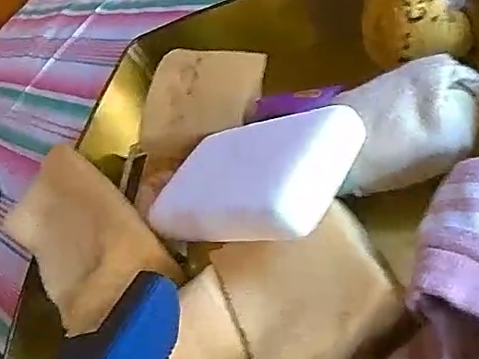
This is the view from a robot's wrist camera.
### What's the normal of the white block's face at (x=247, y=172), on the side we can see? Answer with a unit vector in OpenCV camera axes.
(-0.58, -0.66, -0.47)

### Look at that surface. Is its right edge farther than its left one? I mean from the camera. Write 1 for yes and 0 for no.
0

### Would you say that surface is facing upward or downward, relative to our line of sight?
upward

